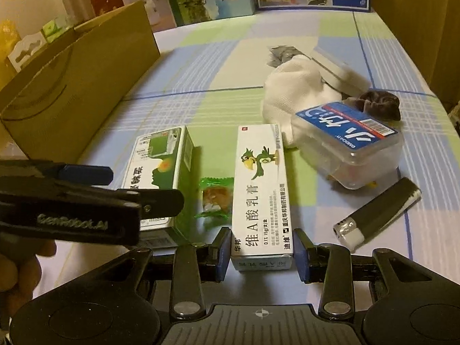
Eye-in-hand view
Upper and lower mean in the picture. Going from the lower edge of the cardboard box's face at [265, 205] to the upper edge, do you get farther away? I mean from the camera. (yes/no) Yes
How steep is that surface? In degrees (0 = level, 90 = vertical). 2 degrees
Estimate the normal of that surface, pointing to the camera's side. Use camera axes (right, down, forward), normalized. x=-0.20, y=-0.62, z=-0.76
